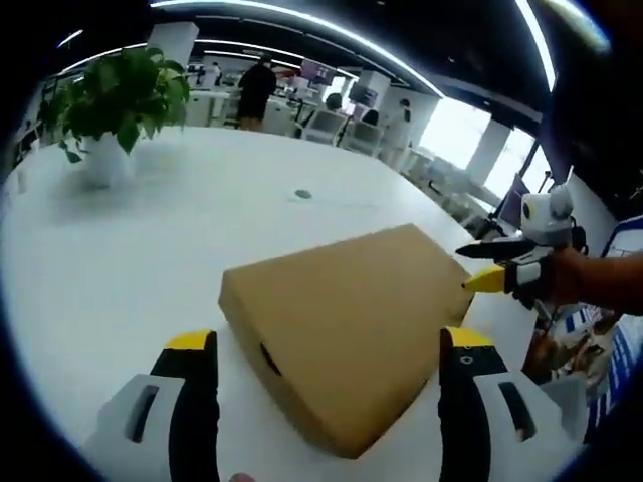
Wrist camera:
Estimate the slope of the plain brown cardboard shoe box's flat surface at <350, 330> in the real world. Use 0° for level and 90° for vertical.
1°
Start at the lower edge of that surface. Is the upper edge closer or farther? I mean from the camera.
Farther
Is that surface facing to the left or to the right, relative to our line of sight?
Right
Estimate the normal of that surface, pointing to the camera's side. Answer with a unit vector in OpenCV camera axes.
[0.31, -0.74, -0.59]
